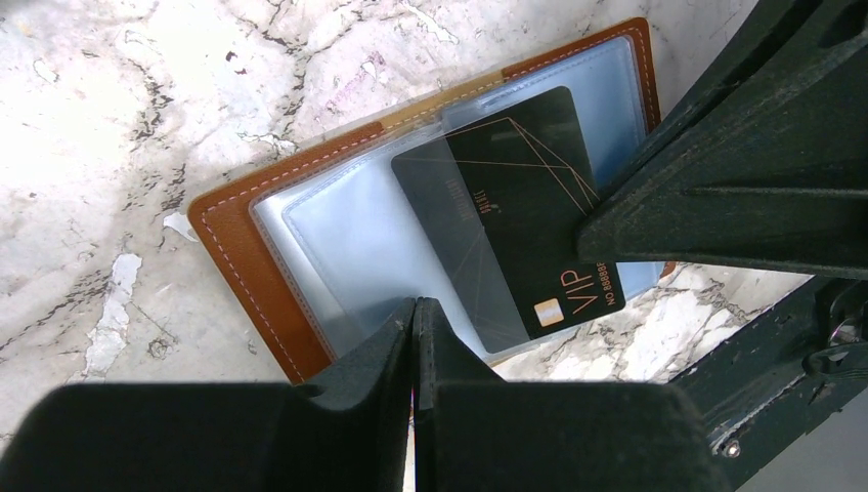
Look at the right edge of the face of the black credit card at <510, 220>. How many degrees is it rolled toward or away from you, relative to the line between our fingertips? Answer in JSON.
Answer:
{"direction": "away", "degrees": 3}
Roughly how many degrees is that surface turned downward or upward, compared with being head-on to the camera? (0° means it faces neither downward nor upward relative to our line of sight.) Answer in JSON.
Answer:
{"direction": "down", "degrees": 23}
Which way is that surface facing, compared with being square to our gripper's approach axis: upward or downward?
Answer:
up
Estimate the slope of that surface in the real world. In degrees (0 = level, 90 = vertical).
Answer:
20°
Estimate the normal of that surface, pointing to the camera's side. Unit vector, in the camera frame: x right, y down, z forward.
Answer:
x=0.06, y=0.42, z=-0.90
